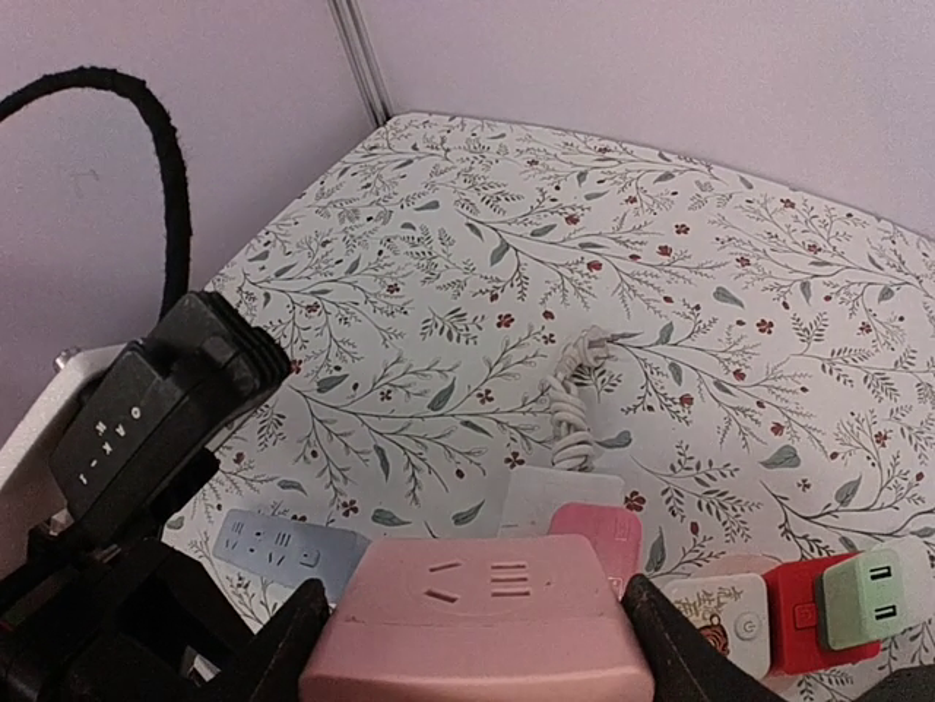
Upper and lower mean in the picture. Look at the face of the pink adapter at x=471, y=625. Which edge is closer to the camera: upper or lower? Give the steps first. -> Normal (right, down, forward): x=-0.03, y=-1.00, z=-0.04
Result: The lower edge
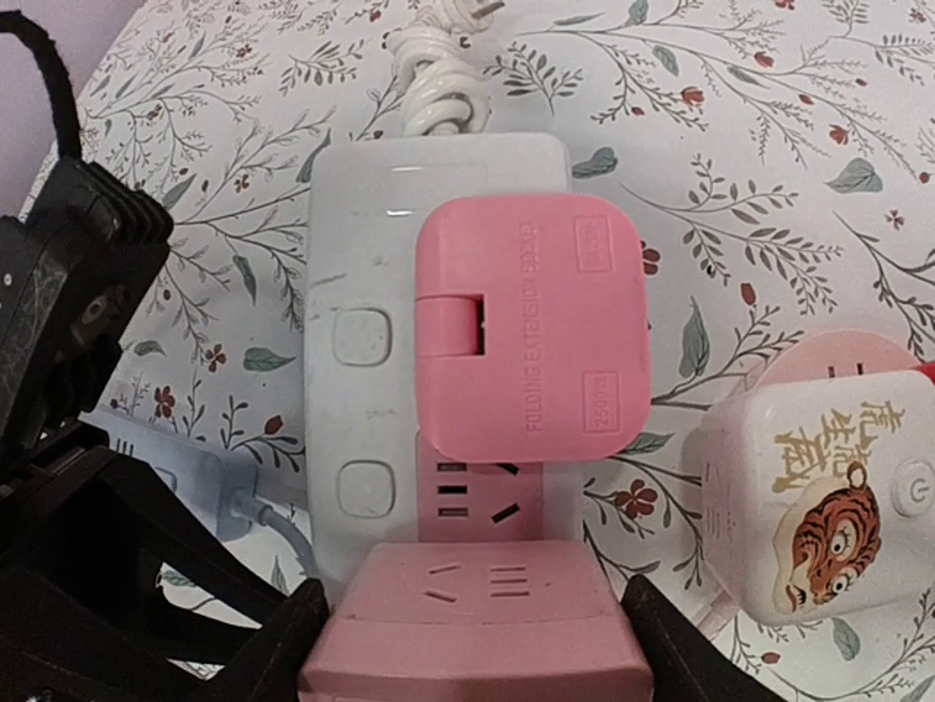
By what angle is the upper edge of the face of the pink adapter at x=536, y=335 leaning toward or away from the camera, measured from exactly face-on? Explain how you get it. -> Normal (right, down, forward): x=-0.10, y=-0.09, z=-0.99
Result: Away from the camera by 7°
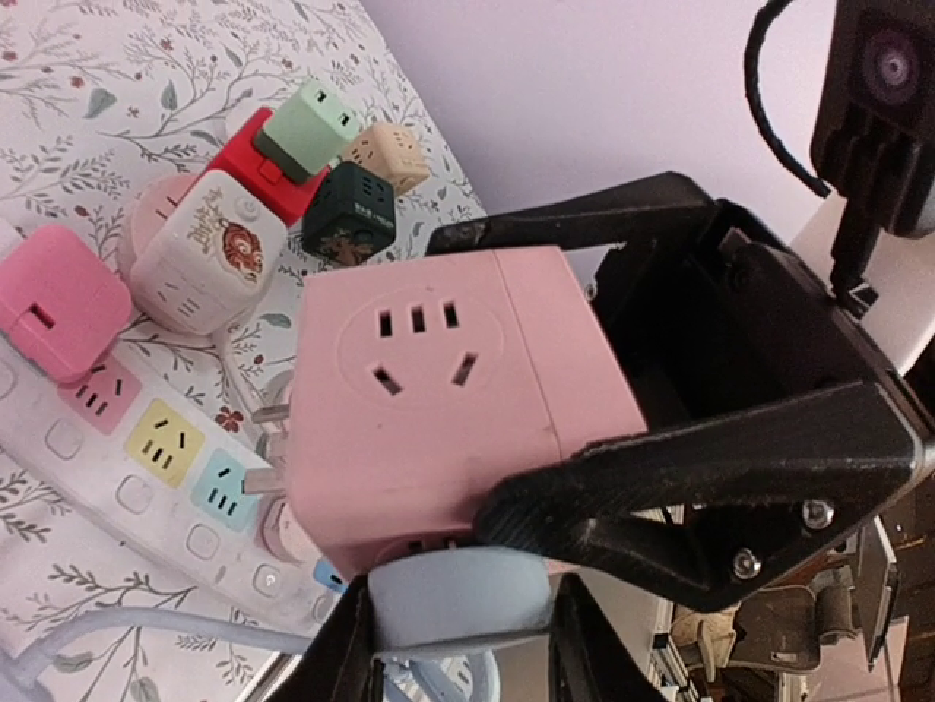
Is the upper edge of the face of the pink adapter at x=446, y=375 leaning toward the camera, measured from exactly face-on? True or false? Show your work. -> Normal (right, down, forward): x=-0.03, y=-0.70, z=-0.72
Result: False
